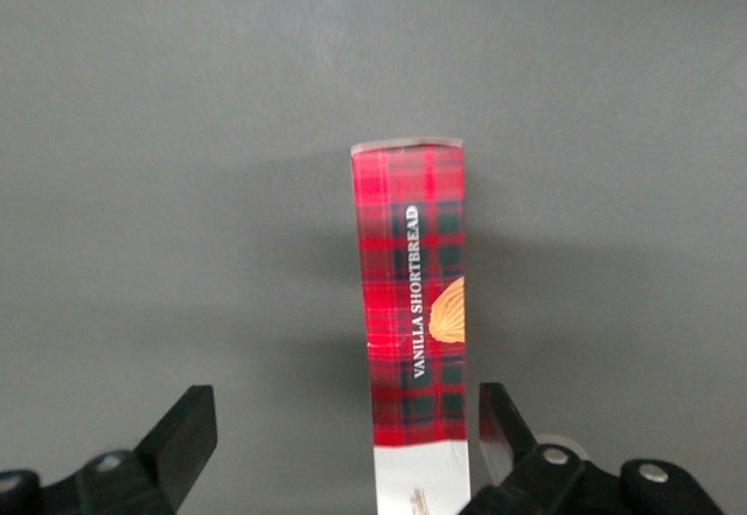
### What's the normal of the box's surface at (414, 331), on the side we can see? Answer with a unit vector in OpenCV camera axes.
(0.01, 0.24, -0.97)

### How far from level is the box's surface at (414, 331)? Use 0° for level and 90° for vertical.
2°

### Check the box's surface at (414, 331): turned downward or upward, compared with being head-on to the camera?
Down

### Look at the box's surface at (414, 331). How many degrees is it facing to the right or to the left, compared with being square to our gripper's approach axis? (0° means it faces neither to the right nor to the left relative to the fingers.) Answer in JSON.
{"direction": "right", "degrees": 1}

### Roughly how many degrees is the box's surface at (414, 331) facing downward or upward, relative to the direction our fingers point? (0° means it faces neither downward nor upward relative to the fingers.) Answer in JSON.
{"direction": "down", "degrees": 2}

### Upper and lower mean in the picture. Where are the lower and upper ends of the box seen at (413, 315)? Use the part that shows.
(419, 514) and (407, 139)

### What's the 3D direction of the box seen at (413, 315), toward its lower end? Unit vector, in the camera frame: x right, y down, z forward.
(0.05, 0.97, 0.24)

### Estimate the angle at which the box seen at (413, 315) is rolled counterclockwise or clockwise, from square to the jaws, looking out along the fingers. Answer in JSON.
{"direction": "CCW", "degrees": 2}

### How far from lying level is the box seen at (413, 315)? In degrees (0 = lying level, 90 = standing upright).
0°

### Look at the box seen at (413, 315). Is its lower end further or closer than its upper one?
Further

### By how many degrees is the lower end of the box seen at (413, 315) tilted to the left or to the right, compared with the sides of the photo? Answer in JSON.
{"direction": "right", "degrees": 2}

